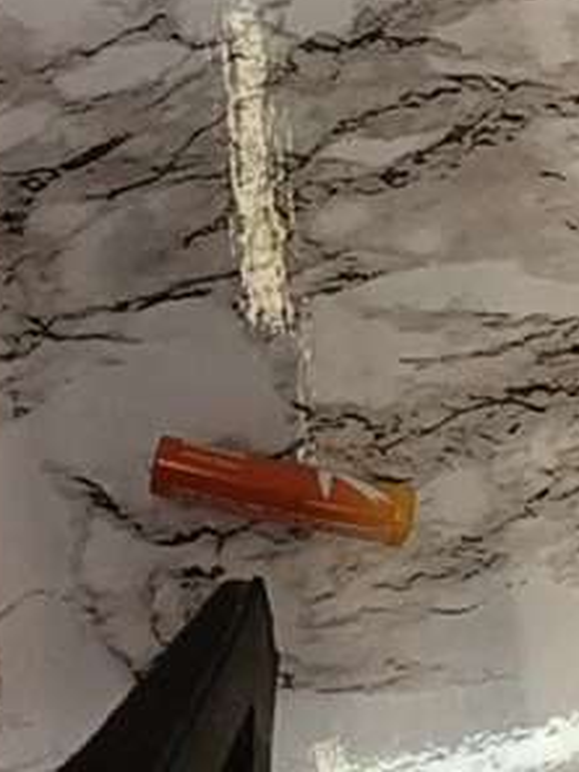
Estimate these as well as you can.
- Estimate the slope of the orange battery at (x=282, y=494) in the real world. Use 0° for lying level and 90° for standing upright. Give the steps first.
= Ends: right (x=412, y=519); left (x=153, y=463)
Axis, left to right (right, down, forward): (0.98, 0.22, 0.00)
Up: (0.05, 0.01, -1.00)
Result: 3°
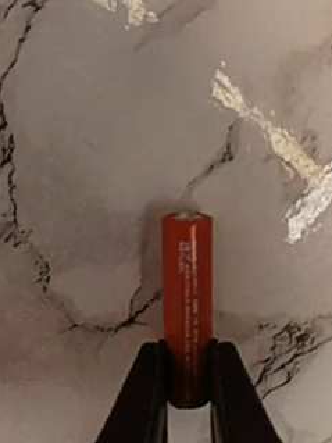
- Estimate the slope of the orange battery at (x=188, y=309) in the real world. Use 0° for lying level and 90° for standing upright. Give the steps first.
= Ends: upper (x=187, y=211); lower (x=189, y=407)
Axis, lower to upper (right, down, forward): (-0.01, -0.99, -0.16)
Up: (-0.01, 0.33, -0.94)
Result: 10°
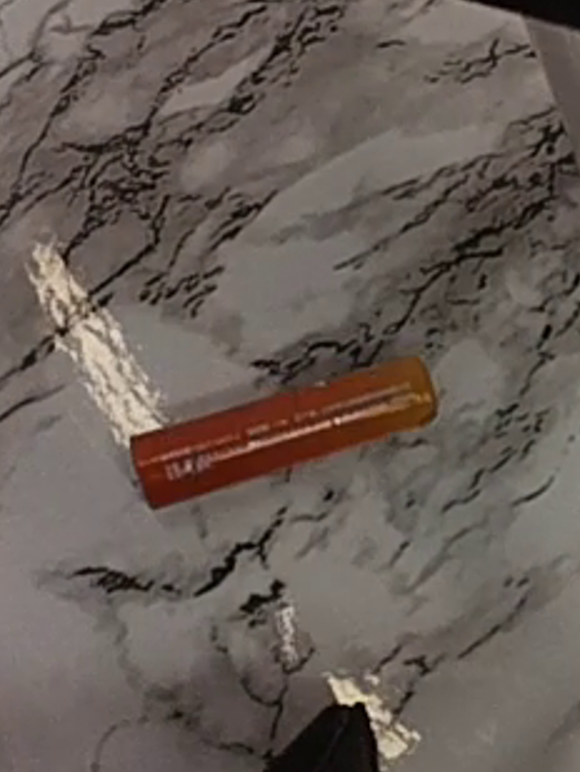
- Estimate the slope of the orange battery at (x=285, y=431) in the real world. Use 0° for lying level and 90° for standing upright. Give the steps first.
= Ends: left (x=138, y=477); right (x=432, y=385)
Axis, right to left (right, down, forward): (-0.95, 0.28, -0.11)
Up: (0.09, -0.24, -0.97)
Result: 3°
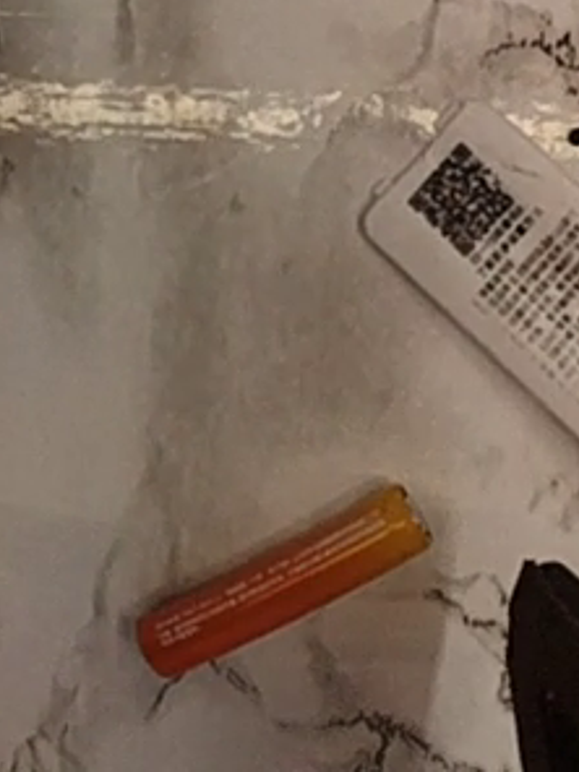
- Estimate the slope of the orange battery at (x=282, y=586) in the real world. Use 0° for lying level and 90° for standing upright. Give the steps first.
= Ends: right (x=417, y=512); left (x=143, y=653)
Axis, left to right (right, down, forward): (0.85, -0.51, -0.15)
Up: (-0.08, 0.23, -0.97)
Result: 2°
